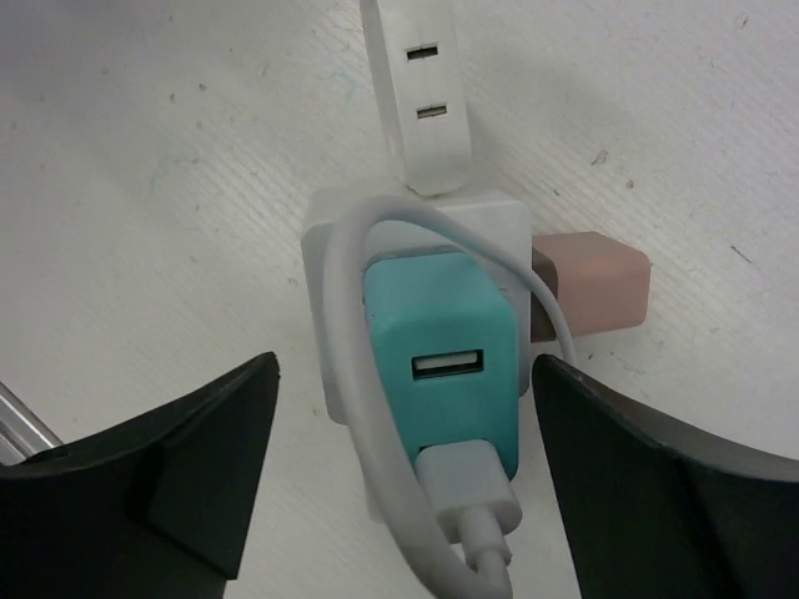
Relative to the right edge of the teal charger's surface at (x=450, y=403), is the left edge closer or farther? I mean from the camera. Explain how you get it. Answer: Normal (right, down, forward): (0.09, 0.23, -0.97)
Result: Closer.
